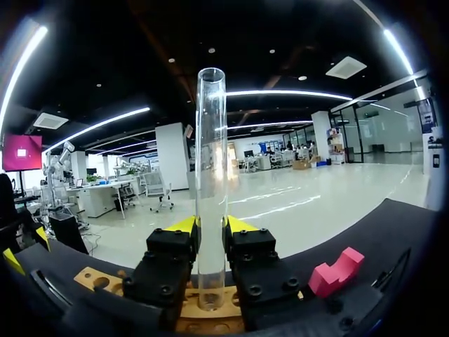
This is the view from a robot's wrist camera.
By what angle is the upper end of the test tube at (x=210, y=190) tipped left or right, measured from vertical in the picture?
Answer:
0°
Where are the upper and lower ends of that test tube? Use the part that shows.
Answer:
(x=212, y=68) and (x=211, y=310)
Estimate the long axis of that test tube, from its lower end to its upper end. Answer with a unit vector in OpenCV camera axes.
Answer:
x=0.00, y=-1.00, z=0.06
